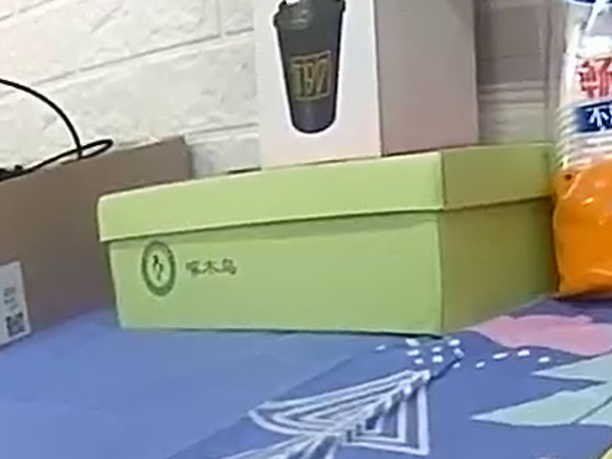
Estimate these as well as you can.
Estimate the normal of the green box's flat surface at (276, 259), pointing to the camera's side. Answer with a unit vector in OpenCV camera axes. [-0.70, 0.15, -0.70]
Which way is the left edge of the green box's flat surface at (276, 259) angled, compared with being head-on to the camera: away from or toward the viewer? Away
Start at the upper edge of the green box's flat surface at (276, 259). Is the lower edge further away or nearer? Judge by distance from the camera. Further away
